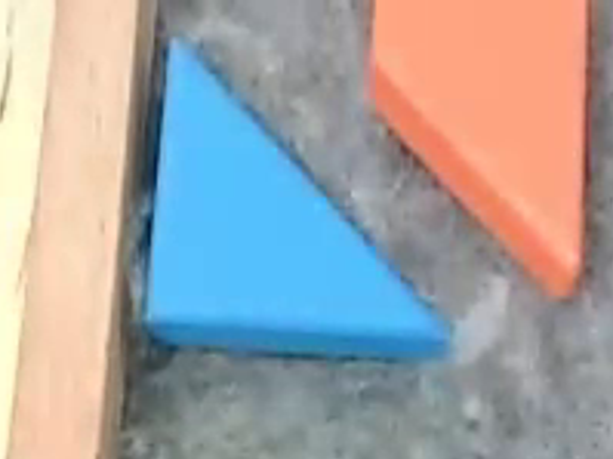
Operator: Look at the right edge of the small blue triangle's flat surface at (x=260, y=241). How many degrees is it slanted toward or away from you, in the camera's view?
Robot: 4° toward.
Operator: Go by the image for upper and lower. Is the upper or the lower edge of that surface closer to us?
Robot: Lower.
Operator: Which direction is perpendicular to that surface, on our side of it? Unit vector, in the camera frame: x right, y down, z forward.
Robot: x=-0.03, y=-0.53, z=-0.85
